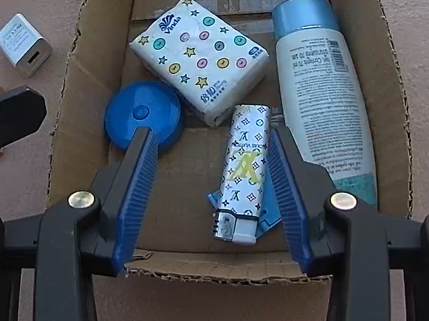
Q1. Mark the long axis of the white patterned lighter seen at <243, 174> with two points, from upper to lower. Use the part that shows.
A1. <250, 104> and <234, 243>

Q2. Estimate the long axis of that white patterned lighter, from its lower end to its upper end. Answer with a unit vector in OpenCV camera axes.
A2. (0.14, -0.94, 0.32)

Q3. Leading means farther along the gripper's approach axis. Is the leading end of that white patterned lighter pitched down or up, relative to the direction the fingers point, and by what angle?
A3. Up by 38 deg.

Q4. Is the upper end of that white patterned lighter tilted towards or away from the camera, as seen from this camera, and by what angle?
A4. Away by 18 deg.

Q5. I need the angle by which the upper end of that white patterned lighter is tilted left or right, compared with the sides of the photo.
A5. Right by 7 deg.

